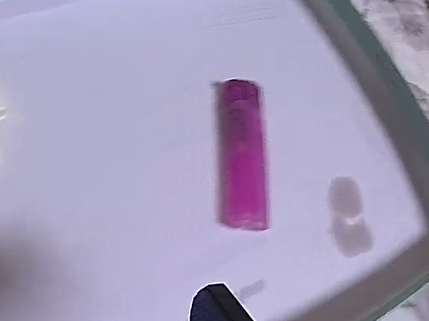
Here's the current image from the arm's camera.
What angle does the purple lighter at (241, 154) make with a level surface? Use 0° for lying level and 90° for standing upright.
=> 1 degree.
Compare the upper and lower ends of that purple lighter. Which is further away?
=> Upper.
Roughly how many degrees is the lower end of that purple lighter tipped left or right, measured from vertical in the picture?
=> Right by 2 degrees.
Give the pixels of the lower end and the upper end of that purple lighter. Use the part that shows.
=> (241, 231) and (237, 78)
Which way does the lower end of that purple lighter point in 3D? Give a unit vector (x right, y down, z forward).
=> x=0.00, y=0.91, z=-0.42
